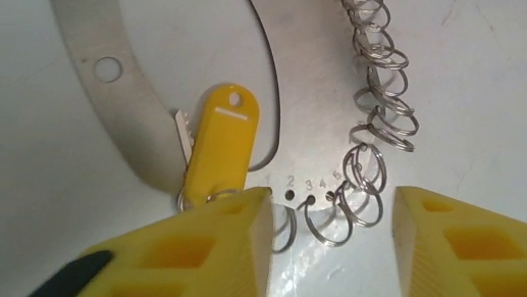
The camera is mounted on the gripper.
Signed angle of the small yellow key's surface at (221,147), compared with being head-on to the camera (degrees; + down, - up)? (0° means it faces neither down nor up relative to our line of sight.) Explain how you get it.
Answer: Normal (right, down, forward): (0.37, -0.07, -0.93)
Result: -4
